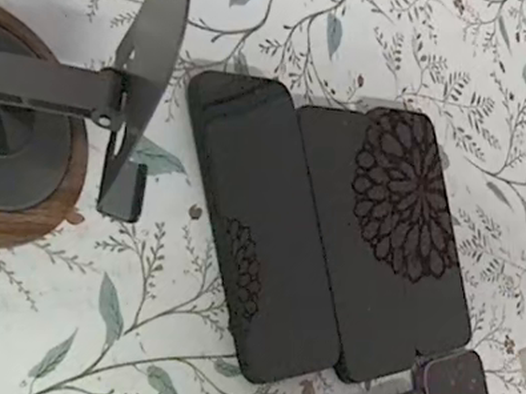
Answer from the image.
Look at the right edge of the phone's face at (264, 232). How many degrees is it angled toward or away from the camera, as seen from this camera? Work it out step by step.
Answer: Normal (right, down, forward): x=0.70, y=-0.24, z=-0.67
Result: Away from the camera by 46 degrees
